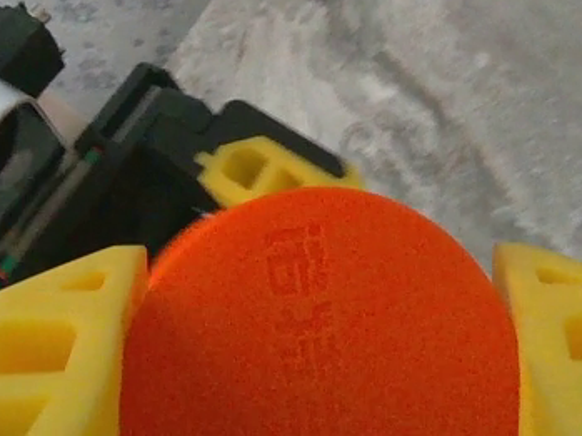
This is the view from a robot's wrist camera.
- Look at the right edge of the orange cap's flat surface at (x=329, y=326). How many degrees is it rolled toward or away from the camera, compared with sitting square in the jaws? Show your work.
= Normal (right, down, forward): [-0.03, -0.16, -0.99]
Line between the fingertips: [1.00, -0.01, -0.03]
Result: 0 deg
